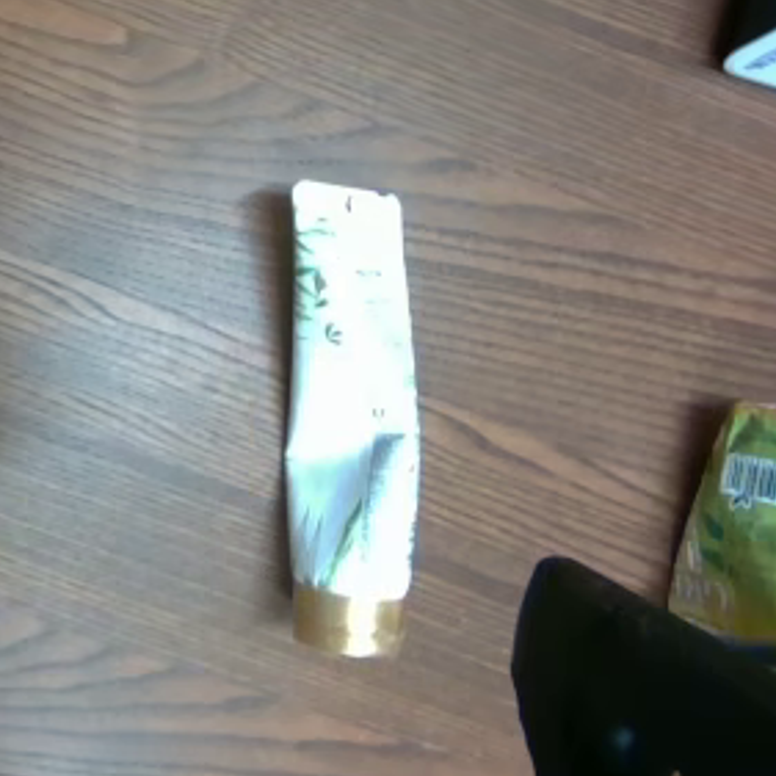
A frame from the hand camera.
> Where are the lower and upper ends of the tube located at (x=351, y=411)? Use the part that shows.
(x=356, y=655) and (x=346, y=181)
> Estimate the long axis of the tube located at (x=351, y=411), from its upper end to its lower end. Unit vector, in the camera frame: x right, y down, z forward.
x=0.00, y=1.00, z=0.01
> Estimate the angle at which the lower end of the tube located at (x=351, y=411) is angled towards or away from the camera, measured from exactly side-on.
2° away from the camera
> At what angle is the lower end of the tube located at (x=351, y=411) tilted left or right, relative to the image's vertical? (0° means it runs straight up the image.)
1° right
